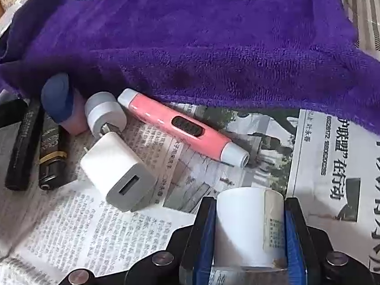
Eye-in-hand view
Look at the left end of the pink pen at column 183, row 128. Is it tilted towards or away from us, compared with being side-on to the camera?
away from us
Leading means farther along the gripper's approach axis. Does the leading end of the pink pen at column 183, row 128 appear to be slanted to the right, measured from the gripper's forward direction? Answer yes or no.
no
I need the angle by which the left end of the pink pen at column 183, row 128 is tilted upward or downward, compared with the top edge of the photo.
upward by 28 degrees
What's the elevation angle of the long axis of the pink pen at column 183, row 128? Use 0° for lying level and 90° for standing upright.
3 degrees
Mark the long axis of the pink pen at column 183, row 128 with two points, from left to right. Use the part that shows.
column 120, row 93 and column 247, row 162
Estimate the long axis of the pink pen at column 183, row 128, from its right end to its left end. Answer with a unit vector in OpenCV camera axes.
(-0.78, -0.43, 0.45)
